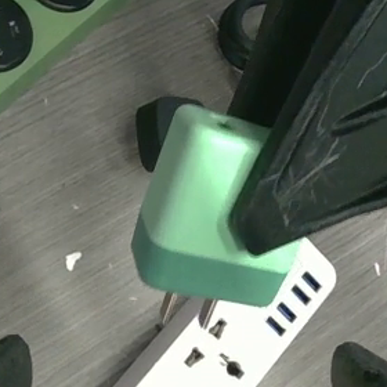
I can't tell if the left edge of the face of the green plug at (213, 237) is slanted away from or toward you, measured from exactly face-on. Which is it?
Toward
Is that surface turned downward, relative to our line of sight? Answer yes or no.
Yes
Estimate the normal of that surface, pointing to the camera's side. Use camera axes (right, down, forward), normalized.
(0.18, 0.37, -0.91)
